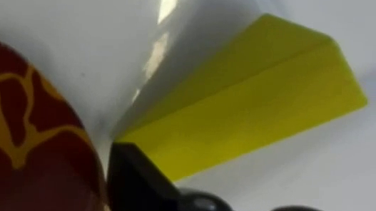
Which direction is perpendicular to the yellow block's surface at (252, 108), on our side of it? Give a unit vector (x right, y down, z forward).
(0.09, 0.46, -0.88)
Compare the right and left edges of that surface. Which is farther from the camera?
Right.
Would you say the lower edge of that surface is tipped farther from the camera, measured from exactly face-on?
Yes.
